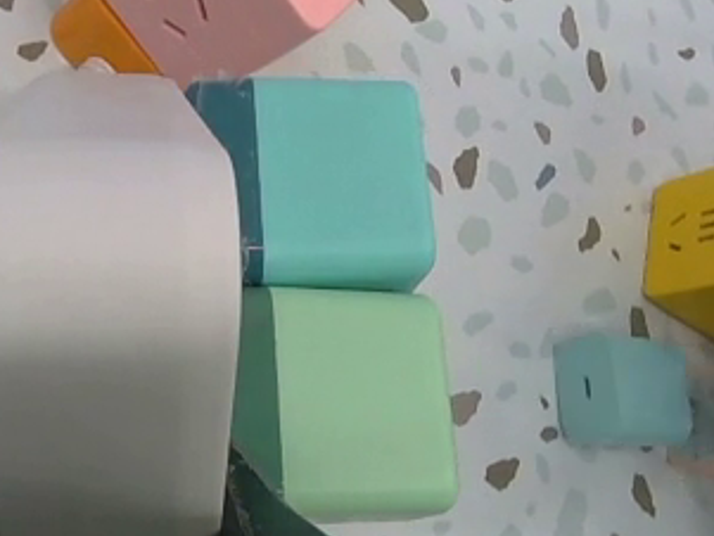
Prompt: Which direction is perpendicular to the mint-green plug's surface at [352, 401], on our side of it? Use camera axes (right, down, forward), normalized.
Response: [0.34, -0.31, -0.89]

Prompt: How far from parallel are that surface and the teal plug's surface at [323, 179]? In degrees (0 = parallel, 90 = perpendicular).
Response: 4 degrees

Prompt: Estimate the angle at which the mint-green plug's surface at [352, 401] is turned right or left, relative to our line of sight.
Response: right by 20 degrees

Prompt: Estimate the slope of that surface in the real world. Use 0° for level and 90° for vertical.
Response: 20 degrees

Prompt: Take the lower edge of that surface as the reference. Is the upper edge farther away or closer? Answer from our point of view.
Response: farther away

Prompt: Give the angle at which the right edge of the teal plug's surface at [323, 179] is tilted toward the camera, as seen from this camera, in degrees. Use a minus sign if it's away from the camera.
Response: -15

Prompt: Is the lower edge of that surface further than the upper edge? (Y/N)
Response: N

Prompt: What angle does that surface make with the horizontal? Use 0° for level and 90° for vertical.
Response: 24 degrees

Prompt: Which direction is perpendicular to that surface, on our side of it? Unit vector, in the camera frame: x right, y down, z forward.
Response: [0.28, -0.31, -0.91]

